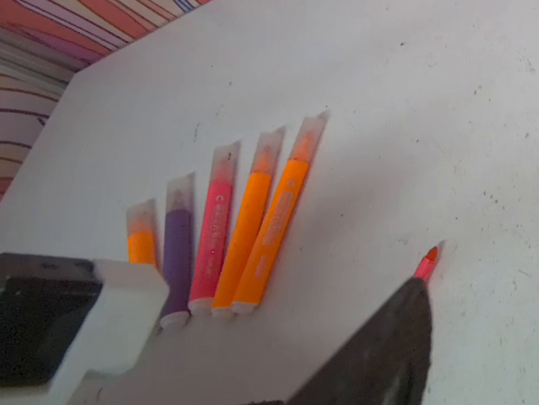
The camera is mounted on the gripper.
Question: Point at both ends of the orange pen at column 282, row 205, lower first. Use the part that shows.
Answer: column 241, row 314 and column 318, row 111

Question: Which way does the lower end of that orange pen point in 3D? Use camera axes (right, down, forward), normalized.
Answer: [-0.26, 0.93, -0.27]

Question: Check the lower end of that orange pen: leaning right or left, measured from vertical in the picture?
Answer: left

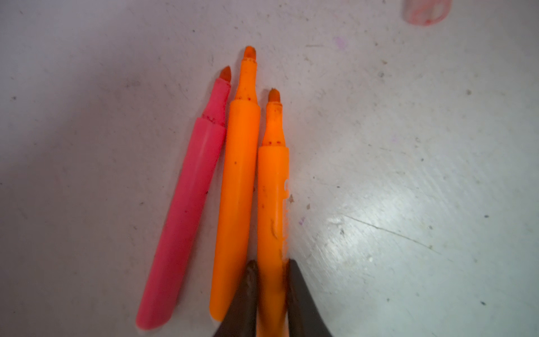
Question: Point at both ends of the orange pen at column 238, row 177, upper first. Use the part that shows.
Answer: column 250, row 46 and column 225, row 321

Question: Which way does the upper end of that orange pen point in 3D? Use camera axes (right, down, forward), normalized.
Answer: [0.10, -1.00, -0.02]

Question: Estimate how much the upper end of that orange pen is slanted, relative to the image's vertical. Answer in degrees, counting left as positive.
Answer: -5

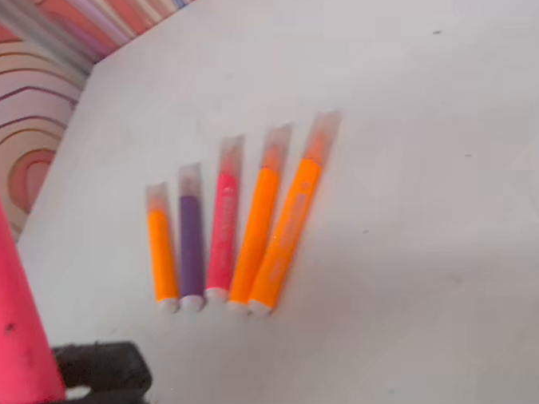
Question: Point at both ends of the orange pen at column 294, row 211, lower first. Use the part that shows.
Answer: column 257, row 315 and column 331, row 110

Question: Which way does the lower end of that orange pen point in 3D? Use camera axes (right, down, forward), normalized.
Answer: [-0.35, 0.86, -0.37]

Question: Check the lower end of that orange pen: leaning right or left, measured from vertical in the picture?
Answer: left

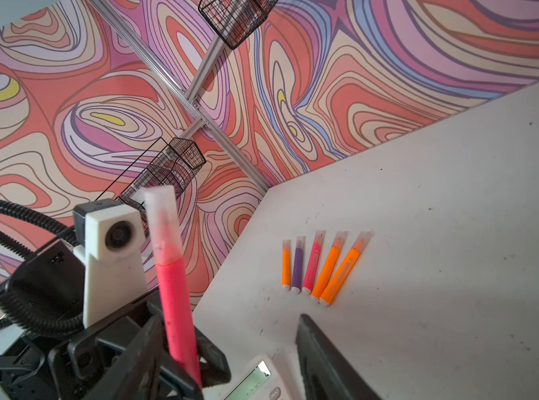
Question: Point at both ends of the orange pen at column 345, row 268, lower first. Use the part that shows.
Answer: column 322, row 305 and column 368, row 230

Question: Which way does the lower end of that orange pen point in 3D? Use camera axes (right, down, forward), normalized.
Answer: [-0.59, 0.73, -0.35]

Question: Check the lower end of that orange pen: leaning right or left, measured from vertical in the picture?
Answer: left

